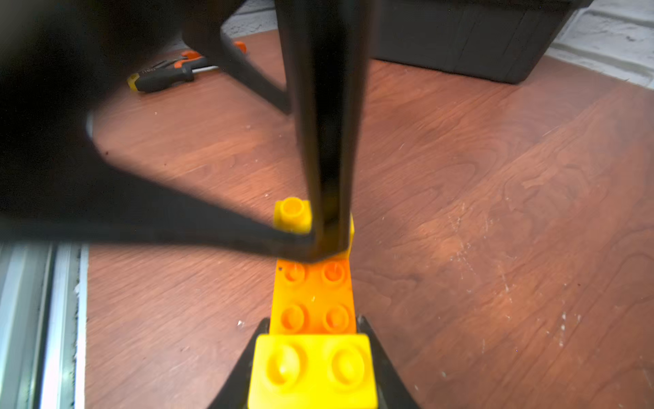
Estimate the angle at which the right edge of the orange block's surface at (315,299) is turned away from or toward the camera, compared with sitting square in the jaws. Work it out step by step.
Normal (right, down, forward): (0.04, -0.64, -0.77)
Line between the fingertips: (1.00, 0.01, 0.04)
Result: 0 degrees
